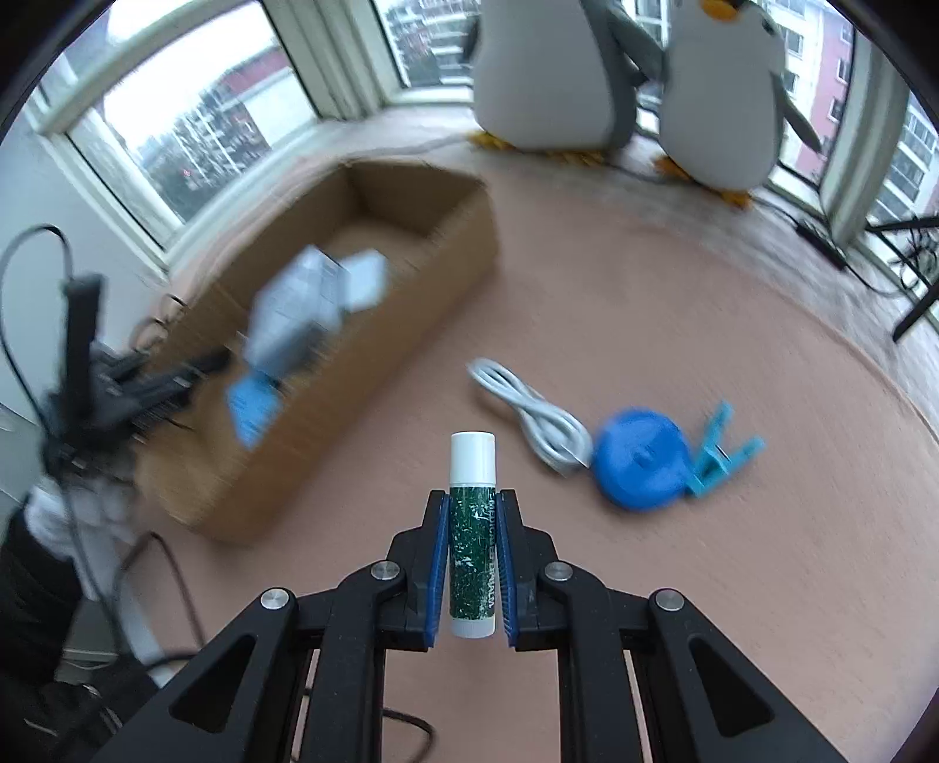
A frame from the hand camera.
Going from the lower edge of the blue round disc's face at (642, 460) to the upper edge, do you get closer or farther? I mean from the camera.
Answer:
Farther.
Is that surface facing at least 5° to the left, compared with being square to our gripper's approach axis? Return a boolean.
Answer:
True
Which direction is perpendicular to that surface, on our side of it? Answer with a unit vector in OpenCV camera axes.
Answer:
(-0.20, -0.43, -0.88)
